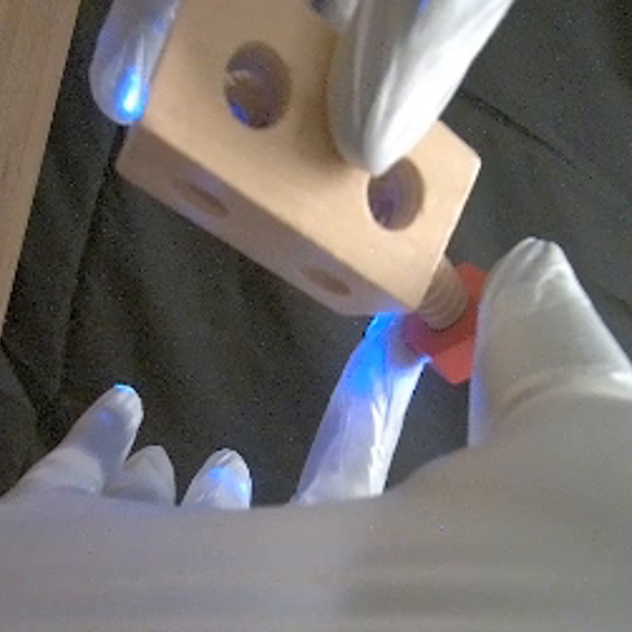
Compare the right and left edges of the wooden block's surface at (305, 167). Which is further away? The right edge
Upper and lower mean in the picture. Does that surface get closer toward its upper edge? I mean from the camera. No
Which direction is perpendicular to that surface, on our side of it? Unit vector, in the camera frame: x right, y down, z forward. (0.34, -0.08, -0.94)
